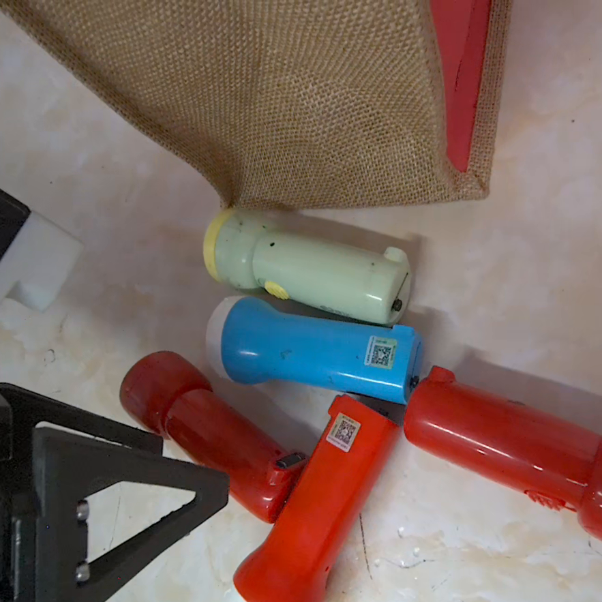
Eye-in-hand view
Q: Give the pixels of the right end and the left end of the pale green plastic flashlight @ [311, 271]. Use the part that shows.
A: [407, 302] and [204, 238]
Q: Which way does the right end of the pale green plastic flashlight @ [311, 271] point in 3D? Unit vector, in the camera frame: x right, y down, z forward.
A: [0.82, 0.25, -0.51]
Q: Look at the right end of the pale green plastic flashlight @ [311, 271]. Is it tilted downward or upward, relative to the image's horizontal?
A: down
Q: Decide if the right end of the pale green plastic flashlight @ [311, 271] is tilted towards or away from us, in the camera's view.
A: towards
